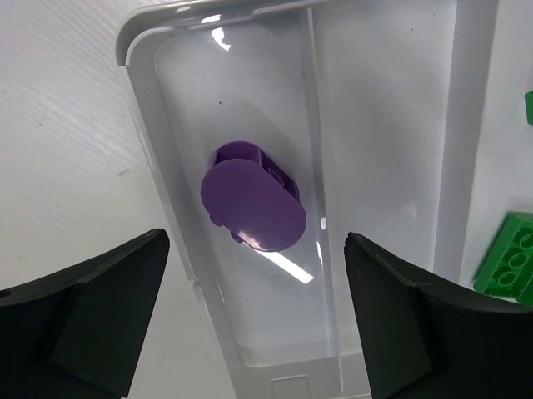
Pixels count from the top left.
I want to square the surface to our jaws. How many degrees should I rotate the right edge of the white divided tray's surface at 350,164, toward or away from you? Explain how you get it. Normal (right, down, forward): x=0.03, y=0.45, z=-0.89
Line between the fingertips: x=1.00, y=0.01, z=-0.01
Result: turn it 2° toward me
